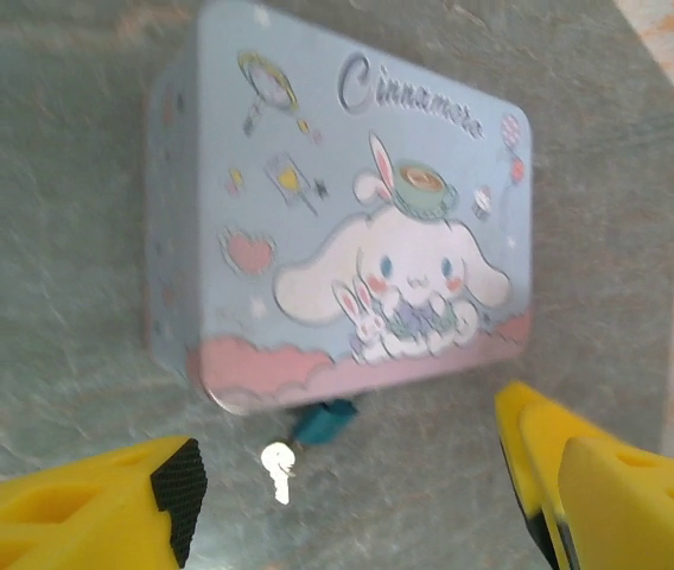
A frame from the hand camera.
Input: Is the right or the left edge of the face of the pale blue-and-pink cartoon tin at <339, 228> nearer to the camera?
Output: Left
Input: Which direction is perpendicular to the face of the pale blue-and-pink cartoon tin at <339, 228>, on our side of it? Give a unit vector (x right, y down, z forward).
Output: (0.57, 0.01, -0.82)
